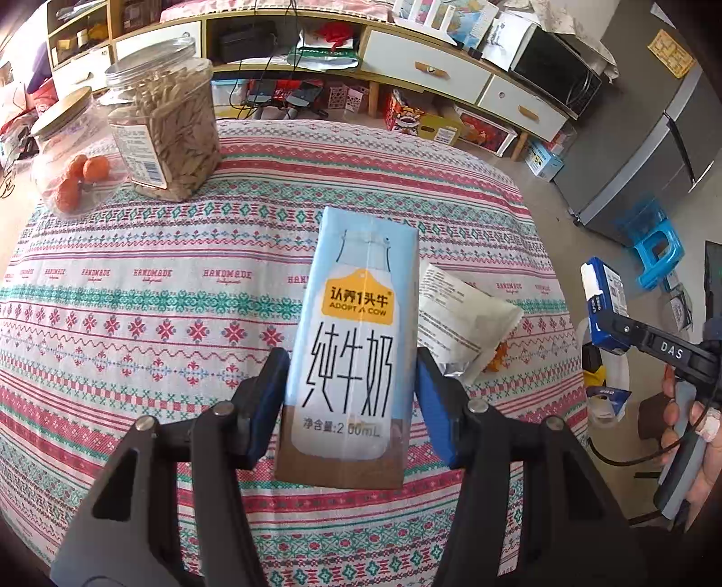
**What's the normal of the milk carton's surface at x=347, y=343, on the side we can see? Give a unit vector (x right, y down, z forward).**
(0.22, -0.41, -0.88)

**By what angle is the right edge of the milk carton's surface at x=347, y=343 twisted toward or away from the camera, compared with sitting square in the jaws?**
away from the camera by 9°

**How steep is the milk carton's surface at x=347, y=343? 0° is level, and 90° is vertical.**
2°

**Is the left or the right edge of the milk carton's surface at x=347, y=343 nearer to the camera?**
the left edge

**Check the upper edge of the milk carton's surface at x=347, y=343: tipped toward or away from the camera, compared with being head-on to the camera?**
away from the camera

